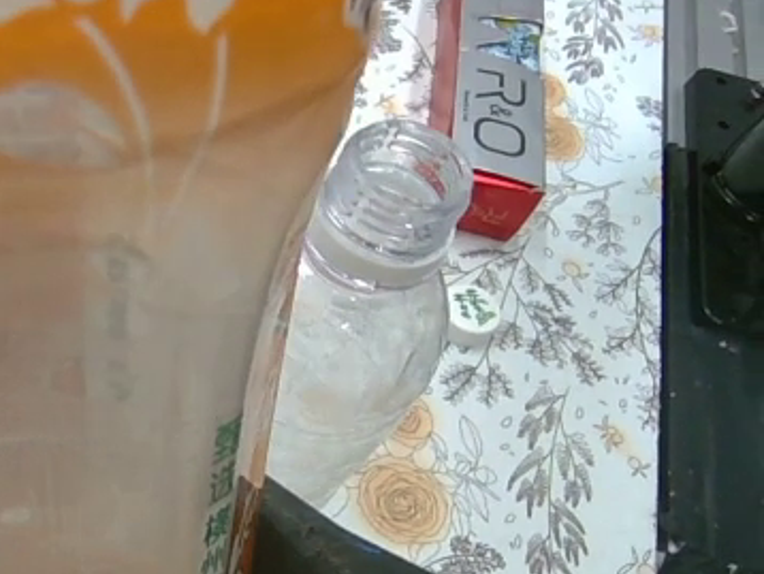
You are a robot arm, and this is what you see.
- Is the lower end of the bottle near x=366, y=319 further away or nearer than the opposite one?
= further away
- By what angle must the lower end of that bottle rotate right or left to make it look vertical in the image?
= turn it right by 14°
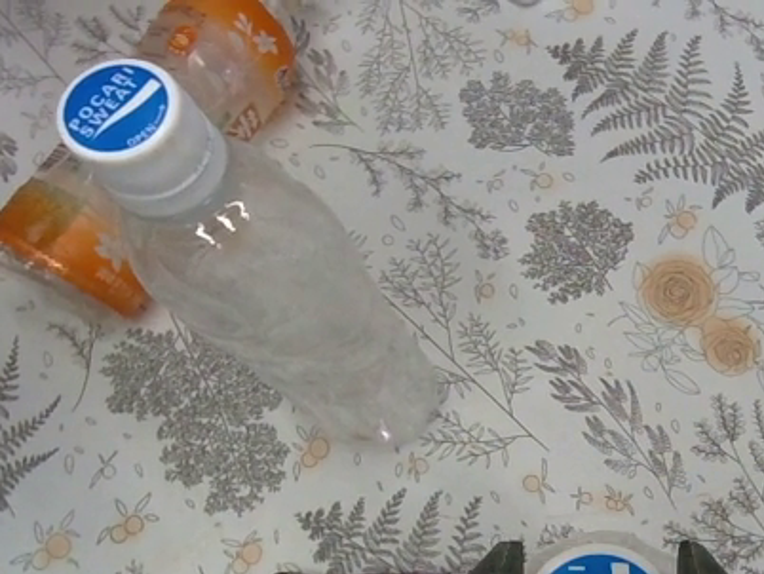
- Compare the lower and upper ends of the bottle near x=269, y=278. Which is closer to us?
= the upper end
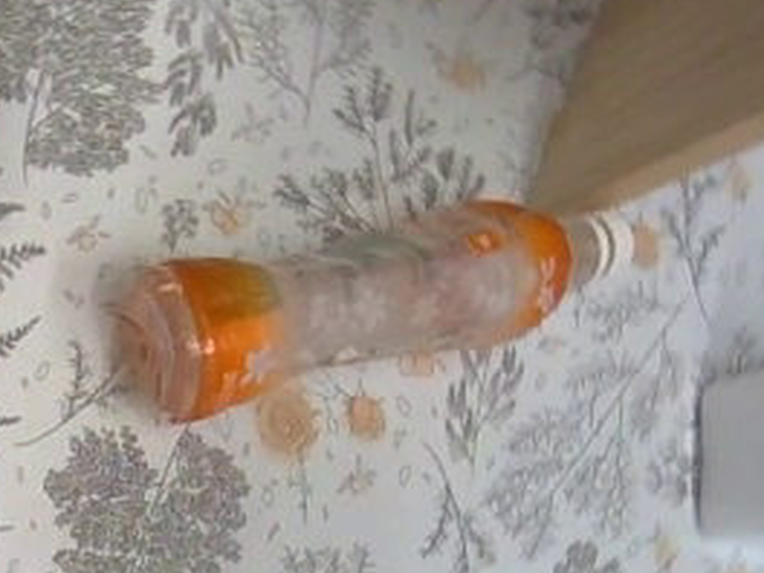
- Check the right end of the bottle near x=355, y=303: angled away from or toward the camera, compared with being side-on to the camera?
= away from the camera
